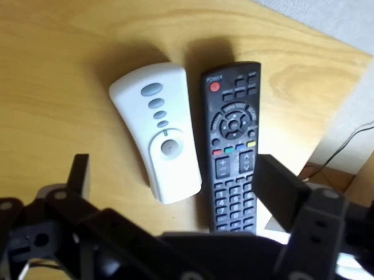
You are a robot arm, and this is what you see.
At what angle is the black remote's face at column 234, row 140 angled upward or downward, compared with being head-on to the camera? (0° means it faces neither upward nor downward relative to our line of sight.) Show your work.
Normal (right, down, forward): (0.37, 0.42, -0.83)
Result: Downward by 28°.
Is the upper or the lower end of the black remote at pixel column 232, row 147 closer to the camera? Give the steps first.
Ends: upper column 233, row 62; lower column 231, row 234
Axis, lower to upper (right, down, forward): (-0.05, -0.88, -0.47)
Result: The upper end.
